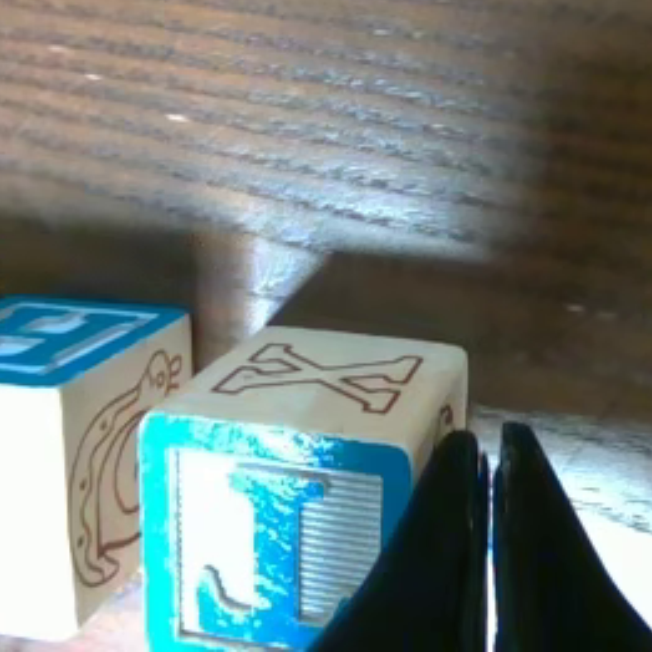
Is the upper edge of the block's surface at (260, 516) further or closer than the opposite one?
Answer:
closer
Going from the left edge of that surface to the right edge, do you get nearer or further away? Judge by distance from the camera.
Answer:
nearer
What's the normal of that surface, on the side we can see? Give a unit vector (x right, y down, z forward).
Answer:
x=-0.31, y=0.24, z=-0.92
